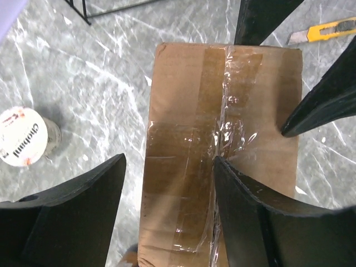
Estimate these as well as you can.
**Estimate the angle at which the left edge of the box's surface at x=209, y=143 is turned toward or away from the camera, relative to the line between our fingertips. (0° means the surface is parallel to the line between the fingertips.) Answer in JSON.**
{"direction": "away", "degrees": 6}

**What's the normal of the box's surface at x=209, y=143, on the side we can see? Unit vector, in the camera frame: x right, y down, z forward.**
[-0.11, -0.02, -0.99]

